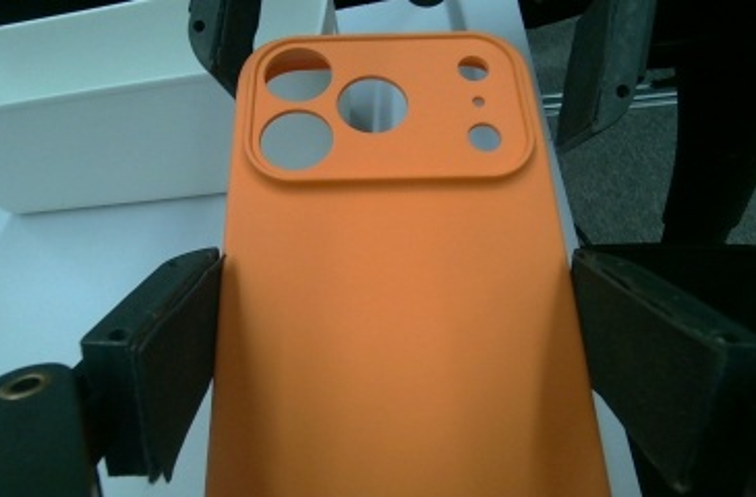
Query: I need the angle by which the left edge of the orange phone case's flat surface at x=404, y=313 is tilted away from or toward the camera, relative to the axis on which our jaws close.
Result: 1° away from the camera.
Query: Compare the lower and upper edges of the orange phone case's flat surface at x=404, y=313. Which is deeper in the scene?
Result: The upper edge.
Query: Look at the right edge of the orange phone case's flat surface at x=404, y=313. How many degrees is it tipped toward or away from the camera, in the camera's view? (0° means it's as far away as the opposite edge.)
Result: 6° away from the camera.
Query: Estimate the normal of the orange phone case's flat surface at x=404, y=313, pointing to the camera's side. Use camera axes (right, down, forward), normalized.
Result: [0.05, -0.36, -0.93]
